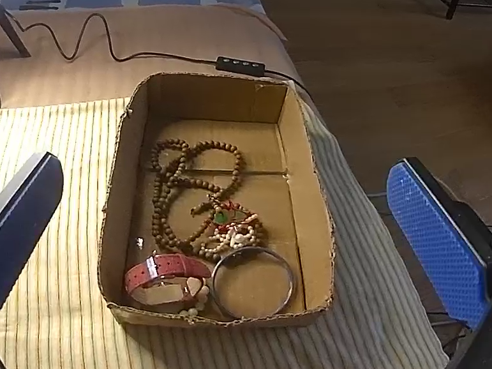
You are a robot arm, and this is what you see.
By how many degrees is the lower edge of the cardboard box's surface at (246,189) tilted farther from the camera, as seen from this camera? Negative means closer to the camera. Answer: -35
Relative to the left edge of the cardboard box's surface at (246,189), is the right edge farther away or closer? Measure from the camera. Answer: farther away
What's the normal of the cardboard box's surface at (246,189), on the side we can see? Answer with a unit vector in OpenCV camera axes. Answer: x=0.14, y=-0.58, z=-0.80
